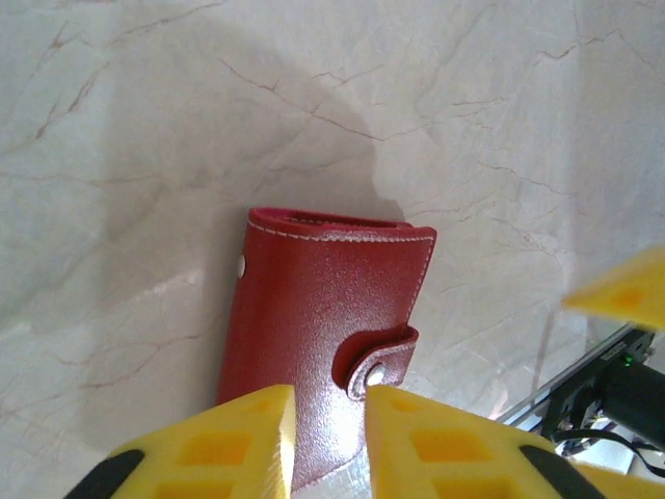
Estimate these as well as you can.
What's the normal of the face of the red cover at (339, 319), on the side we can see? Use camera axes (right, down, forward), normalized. (0.56, 0.35, -0.75)
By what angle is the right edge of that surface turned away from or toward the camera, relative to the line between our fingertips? Away from the camera by 33 degrees
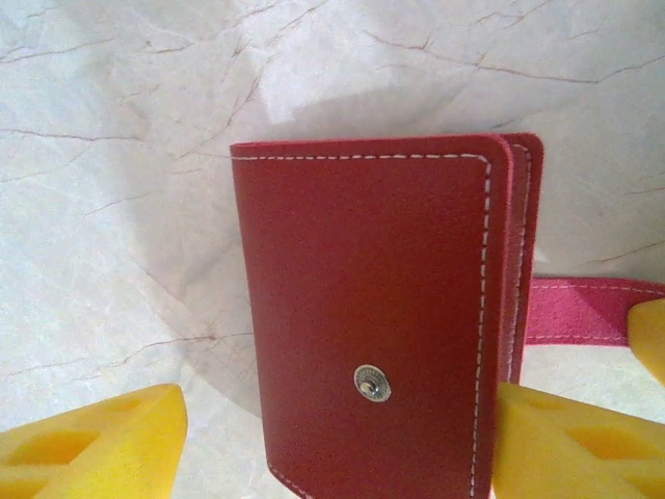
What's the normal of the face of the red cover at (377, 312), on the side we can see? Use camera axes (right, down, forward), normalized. (-0.57, 0.25, -0.78)
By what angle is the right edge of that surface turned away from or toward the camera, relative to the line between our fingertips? Toward the camera by 36 degrees
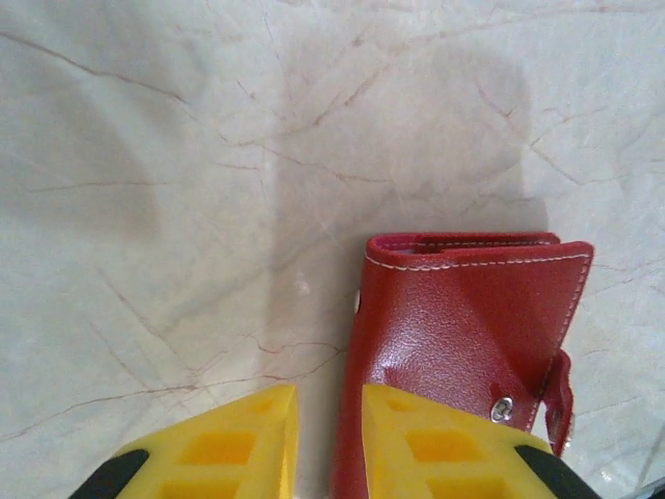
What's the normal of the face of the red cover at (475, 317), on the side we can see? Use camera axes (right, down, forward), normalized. (0.35, 0.37, -0.86)
